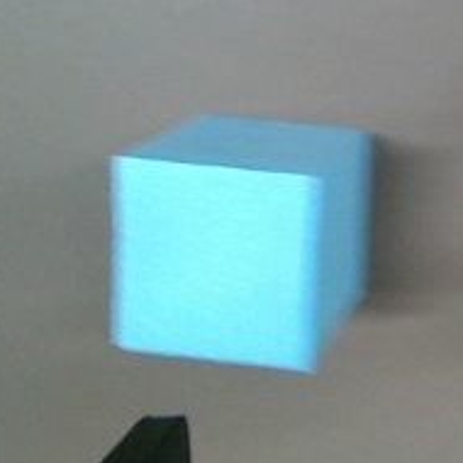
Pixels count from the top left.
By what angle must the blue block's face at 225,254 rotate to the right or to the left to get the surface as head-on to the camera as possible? turn it 20 deg right
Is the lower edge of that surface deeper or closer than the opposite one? deeper
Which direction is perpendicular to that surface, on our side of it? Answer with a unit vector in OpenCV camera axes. (-0.31, 0.30, -0.90)
